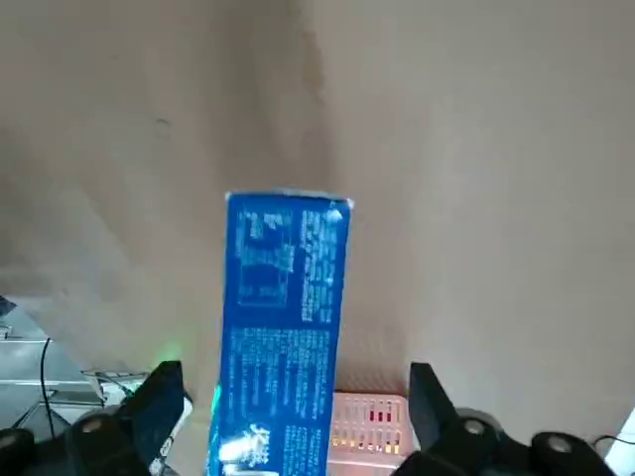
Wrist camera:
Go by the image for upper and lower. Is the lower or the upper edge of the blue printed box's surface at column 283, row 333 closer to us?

upper

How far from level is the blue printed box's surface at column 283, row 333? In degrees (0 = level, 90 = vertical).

29°

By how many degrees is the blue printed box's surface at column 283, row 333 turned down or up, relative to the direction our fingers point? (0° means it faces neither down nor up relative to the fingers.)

4° down

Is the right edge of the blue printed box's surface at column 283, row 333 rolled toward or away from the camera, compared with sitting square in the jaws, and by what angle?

1° toward

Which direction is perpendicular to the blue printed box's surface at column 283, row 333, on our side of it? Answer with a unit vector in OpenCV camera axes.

(-0.03, 0.18, -0.98)

